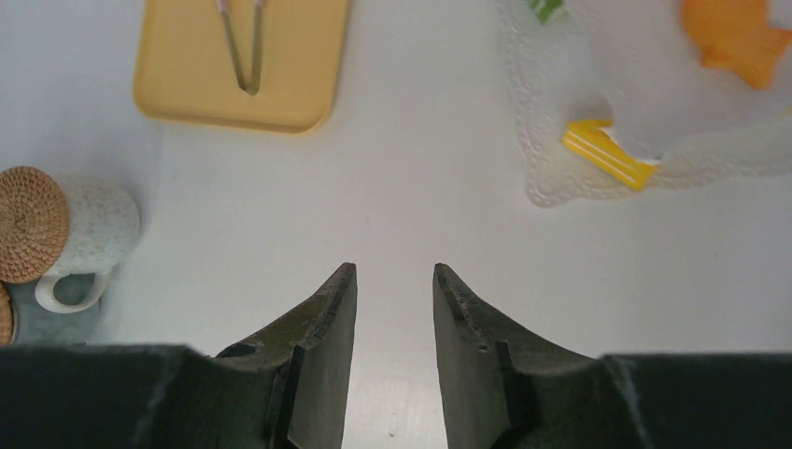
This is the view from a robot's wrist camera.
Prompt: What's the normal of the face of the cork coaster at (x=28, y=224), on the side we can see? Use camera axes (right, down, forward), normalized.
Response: x=-0.19, y=-0.04, z=-0.98

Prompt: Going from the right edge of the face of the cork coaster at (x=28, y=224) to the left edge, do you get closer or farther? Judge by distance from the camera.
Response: Farther.

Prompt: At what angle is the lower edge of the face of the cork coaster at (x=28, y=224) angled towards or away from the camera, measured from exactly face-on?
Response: Towards by 4 degrees.

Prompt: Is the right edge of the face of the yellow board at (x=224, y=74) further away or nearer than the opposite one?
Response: Nearer.

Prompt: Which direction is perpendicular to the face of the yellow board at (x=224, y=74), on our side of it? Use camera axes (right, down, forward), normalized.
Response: x=-0.21, y=-0.02, z=-0.98

